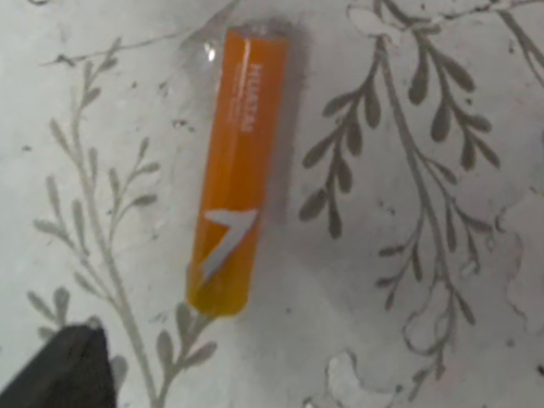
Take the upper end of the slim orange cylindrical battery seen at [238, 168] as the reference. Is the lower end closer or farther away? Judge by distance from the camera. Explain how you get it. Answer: Ends: lower [212, 316]; upper [261, 34]
Axis, upper to lower (right, down, forward): [-0.17, 0.93, 0.34]
Result: Farther away
